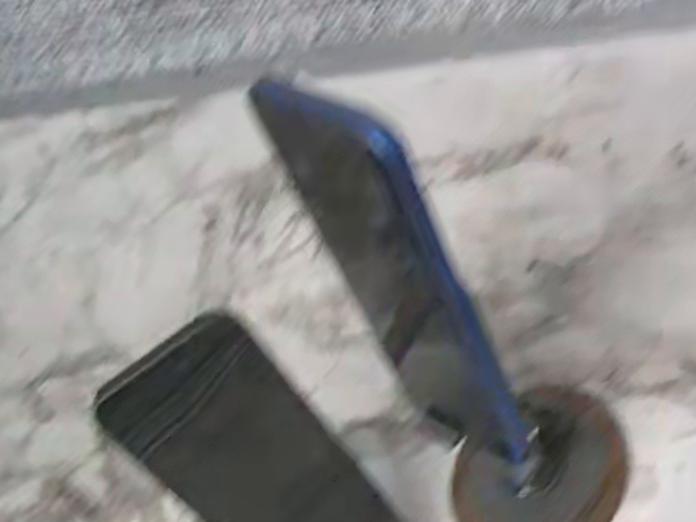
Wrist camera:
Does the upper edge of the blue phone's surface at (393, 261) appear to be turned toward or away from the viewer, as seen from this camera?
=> Toward.
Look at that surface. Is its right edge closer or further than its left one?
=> Closer.
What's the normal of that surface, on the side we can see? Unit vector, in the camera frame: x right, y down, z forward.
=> x=-0.66, y=0.66, z=-0.35
